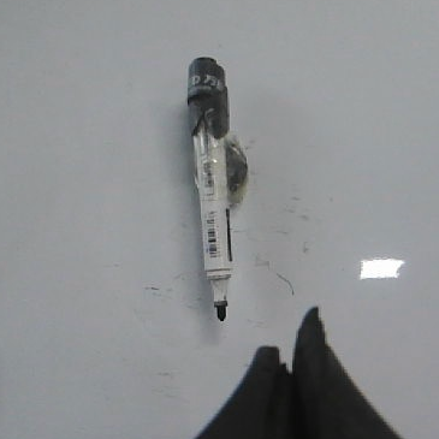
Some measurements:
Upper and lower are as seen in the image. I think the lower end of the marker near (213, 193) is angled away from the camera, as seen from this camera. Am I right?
No

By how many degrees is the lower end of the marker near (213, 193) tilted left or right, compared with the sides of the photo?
Right by 4°

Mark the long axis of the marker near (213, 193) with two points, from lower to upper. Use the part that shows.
(222, 320) and (204, 58)

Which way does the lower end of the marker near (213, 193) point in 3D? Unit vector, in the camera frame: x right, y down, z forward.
(0.06, 0.99, -0.10)

